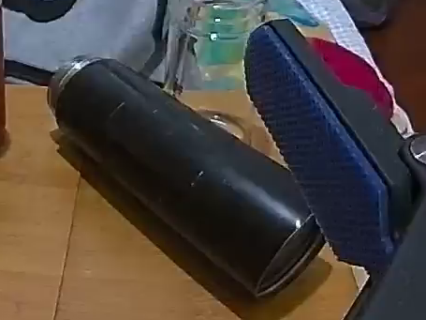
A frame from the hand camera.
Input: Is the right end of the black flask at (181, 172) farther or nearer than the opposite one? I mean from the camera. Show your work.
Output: Ends: right (304, 269); left (60, 68)
Axis, left to right (right, down, forward): [0.67, 0.53, -0.52]
Result: nearer
